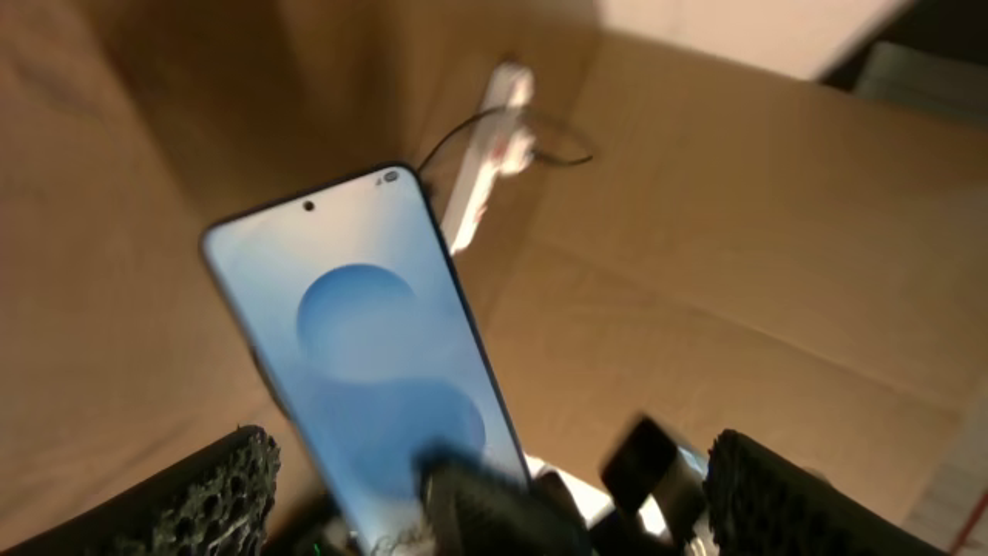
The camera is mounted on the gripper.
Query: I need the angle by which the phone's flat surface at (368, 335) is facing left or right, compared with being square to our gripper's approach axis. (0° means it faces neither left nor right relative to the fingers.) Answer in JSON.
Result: {"direction": "right", "degrees": 13}
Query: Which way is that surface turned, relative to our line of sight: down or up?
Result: Down.
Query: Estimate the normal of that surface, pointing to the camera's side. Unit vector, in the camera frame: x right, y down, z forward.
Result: (0.22, 0.20, -0.96)
